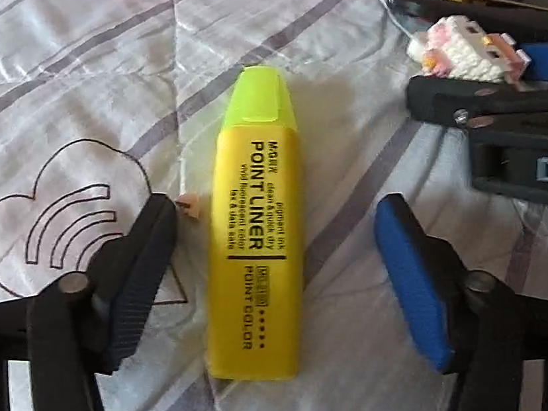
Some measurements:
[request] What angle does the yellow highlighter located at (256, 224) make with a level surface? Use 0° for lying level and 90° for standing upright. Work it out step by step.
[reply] Ends: lower (257, 380); upper (256, 66)
Axis, upper to lower (right, down, forward): [0.02, 0.90, -0.43]
Up: [0.05, -0.50, -0.87]
Result: 4°.
